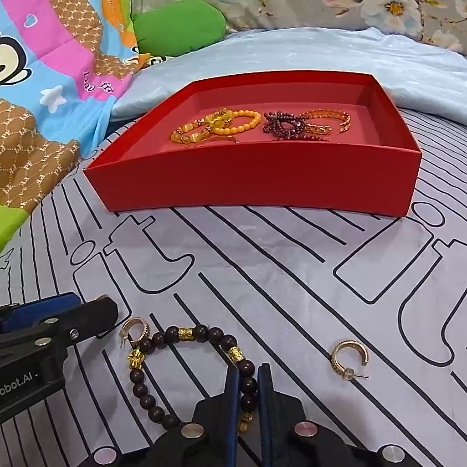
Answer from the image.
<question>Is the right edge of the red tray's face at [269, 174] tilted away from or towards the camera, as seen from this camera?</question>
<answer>Towards the camera.</answer>
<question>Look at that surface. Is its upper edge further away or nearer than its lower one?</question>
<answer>Nearer.</answer>
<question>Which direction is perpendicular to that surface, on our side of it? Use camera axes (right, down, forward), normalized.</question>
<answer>x=-0.25, y=0.72, z=-0.65</answer>
